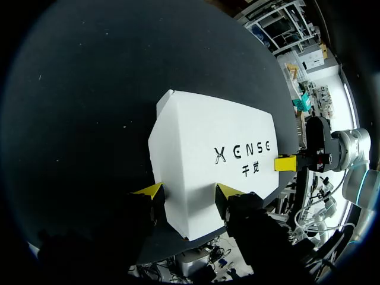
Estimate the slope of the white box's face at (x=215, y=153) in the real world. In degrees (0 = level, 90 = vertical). 1°
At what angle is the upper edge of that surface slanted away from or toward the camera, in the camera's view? away from the camera by 1°
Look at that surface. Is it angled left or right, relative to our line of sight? right
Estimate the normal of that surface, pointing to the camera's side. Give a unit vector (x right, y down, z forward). (0.50, -0.09, -0.86)
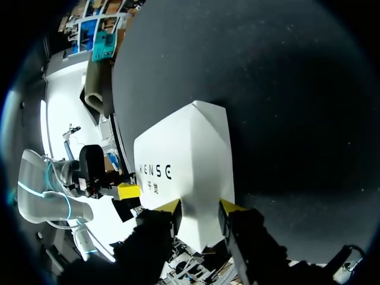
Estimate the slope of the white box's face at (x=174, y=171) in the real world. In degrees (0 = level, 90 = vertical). 16°
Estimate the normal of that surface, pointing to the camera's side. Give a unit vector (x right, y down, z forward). (-0.79, -0.01, -0.62)
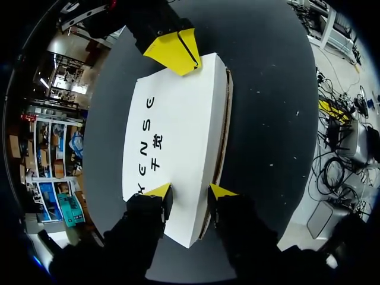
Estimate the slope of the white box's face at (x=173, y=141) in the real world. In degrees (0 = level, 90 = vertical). 6°
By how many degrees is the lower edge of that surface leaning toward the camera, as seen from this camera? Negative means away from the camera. 3
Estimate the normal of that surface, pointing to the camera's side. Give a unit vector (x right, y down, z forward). (-0.55, -0.03, -0.83)
